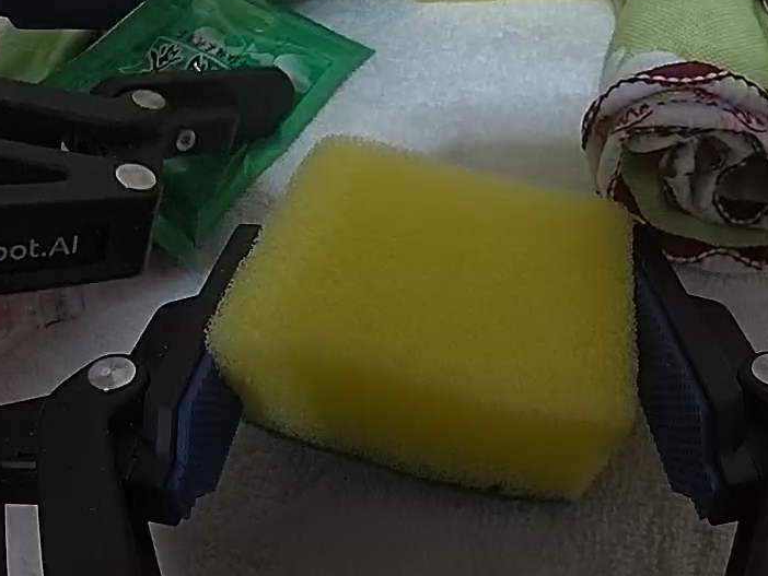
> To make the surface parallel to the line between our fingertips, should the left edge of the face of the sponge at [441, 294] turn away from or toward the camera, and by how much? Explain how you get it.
Normal (right, down, forward): [0.07, -0.57, -0.82]
Line between the fingertips: [1.00, 0.01, -0.07]
Result: turn it away from the camera by 7 degrees
